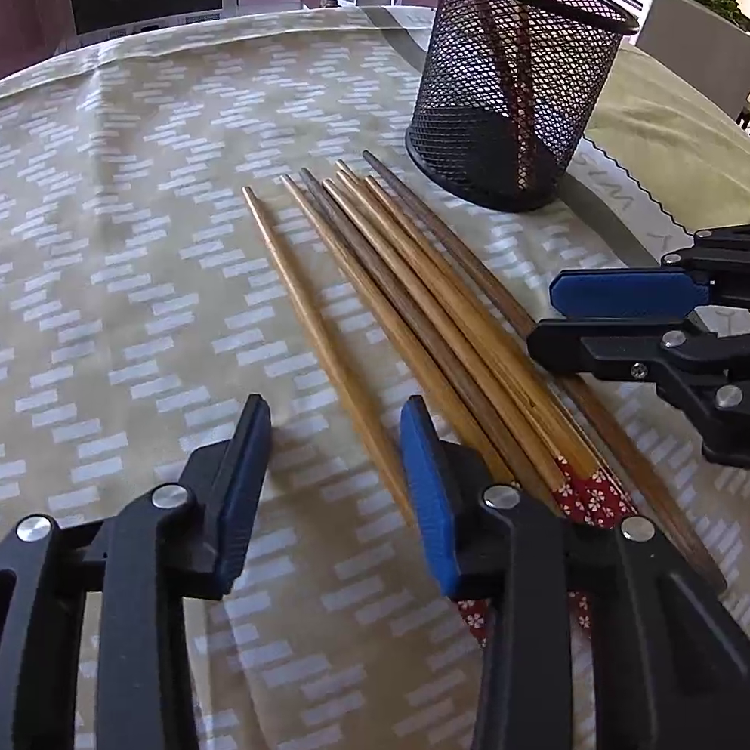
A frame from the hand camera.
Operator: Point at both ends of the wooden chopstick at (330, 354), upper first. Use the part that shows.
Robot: (245, 187) and (418, 518)
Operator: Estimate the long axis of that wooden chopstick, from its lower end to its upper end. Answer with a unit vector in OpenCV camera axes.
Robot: [-0.46, -0.81, 0.36]
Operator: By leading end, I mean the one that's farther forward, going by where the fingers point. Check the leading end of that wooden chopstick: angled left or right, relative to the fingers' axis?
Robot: Left.
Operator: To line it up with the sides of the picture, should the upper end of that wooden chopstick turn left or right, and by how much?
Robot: Turn it 28° right.
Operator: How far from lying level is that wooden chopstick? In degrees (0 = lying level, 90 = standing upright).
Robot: 1°.
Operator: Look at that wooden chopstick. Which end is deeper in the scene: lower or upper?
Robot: Upper.
